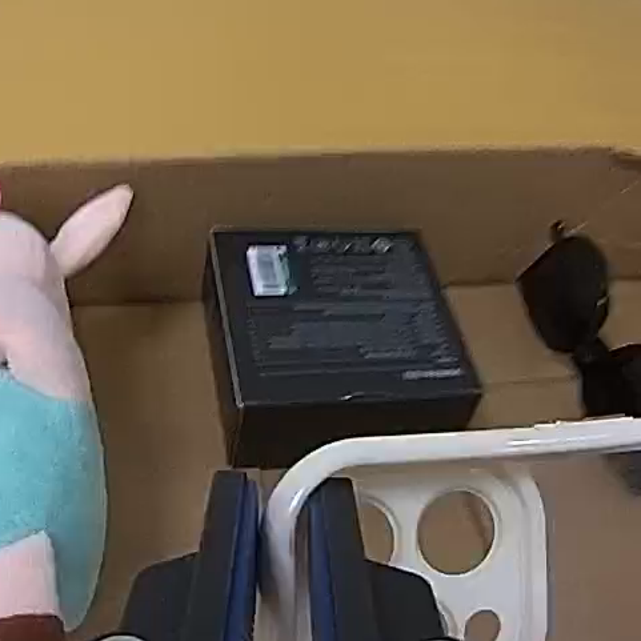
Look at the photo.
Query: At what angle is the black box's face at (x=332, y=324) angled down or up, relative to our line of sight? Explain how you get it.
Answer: Normal (right, down, forward): (0.18, -0.66, -0.73)
Result: 42° up
